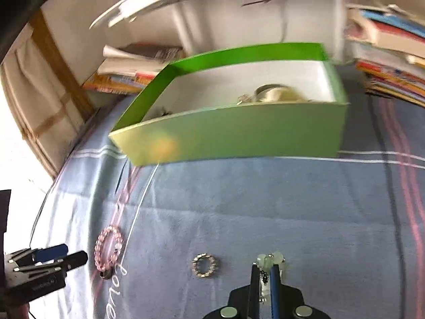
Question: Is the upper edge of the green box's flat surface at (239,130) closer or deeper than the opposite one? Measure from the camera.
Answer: closer

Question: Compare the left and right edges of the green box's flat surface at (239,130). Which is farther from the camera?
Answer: the left edge

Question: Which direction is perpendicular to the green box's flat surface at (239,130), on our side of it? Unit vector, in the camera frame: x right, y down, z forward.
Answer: x=-0.21, y=0.77, z=-0.61

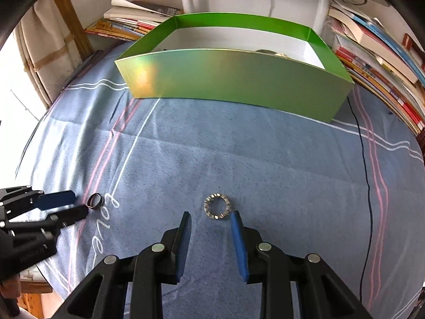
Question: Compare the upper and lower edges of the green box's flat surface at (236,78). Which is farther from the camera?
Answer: the lower edge

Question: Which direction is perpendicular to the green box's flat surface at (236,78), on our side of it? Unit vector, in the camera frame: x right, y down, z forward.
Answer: x=-0.20, y=0.89, z=-0.42

